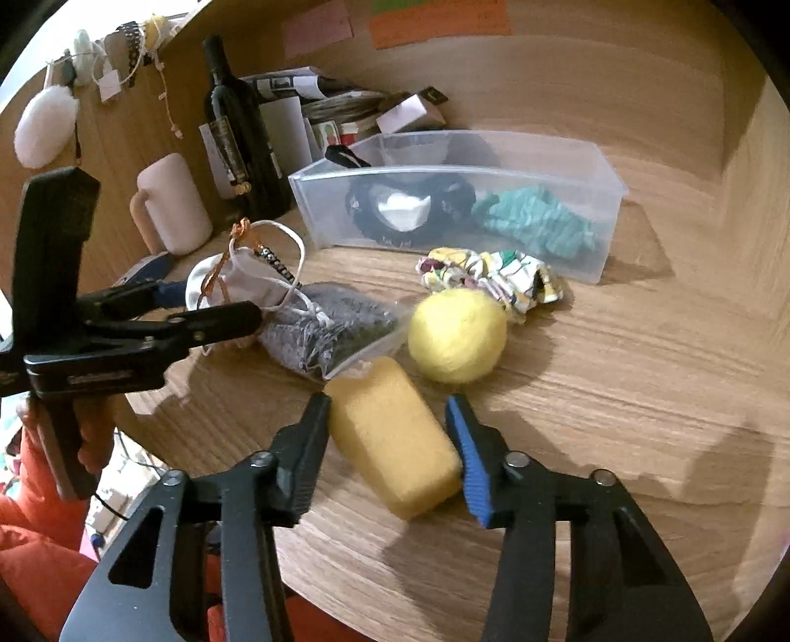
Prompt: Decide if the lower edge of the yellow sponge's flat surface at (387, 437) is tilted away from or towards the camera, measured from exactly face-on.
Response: Towards.

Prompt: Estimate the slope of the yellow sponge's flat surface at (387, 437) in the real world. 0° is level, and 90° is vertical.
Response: 5 deg.

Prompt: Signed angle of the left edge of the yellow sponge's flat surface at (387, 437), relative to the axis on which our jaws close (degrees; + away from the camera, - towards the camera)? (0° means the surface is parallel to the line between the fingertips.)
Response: 10

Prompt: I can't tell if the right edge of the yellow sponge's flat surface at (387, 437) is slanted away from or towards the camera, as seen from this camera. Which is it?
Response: Towards.

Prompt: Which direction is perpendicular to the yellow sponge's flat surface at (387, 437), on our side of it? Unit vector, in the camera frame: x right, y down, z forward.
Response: [-0.16, -0.67, -0.72]

